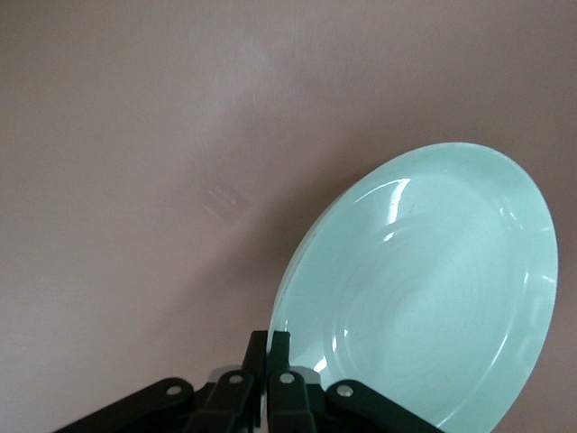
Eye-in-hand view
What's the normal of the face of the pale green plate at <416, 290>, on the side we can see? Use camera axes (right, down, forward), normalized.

(0.24, 0.22, -0.94)

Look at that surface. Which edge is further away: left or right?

right

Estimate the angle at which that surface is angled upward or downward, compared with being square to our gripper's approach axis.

down by 9 degrees

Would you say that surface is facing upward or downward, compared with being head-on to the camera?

down

